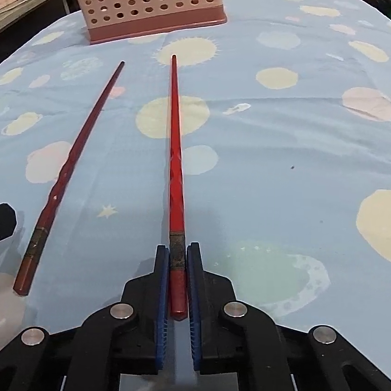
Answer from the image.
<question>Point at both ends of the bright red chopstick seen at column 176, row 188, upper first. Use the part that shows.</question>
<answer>column 173, row 55 and column 178, row 321</answer>
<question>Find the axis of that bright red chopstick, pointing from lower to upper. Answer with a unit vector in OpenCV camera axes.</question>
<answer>[-0.06, -0.77, 0.64]</answer>
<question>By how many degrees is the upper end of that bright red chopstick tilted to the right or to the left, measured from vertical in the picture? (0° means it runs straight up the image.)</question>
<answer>1 degree left.</answer>
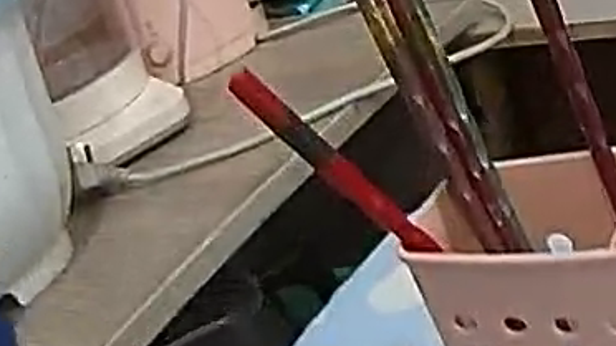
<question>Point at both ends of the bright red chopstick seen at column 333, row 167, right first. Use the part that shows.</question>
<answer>column 437, row 257 and column 232, row 75</answer>
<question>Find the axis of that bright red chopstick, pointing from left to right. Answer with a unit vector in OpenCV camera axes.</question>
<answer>[0.73, 0.61, 0.31]</answer>
